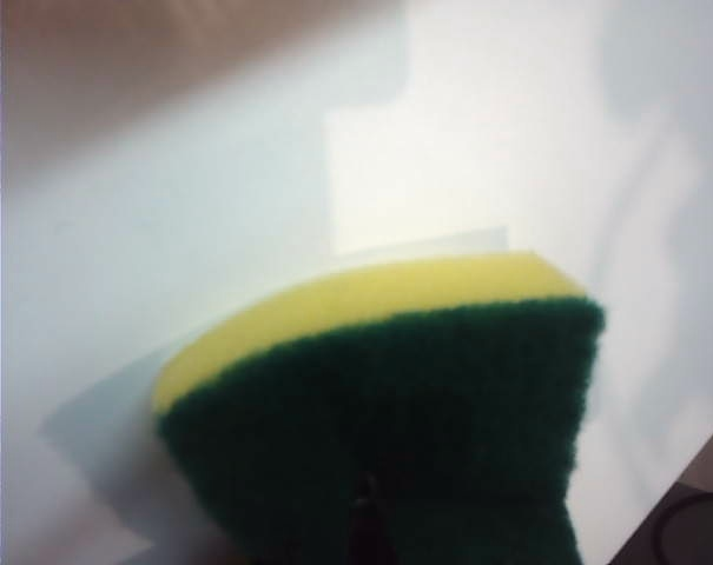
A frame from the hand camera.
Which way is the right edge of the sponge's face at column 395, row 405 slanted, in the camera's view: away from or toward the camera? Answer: away from the camera
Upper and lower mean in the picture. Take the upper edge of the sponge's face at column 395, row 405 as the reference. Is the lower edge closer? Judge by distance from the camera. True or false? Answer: false
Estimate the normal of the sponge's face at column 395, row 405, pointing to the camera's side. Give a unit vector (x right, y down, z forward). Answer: x=0.39, y=0.13, z=-0.91
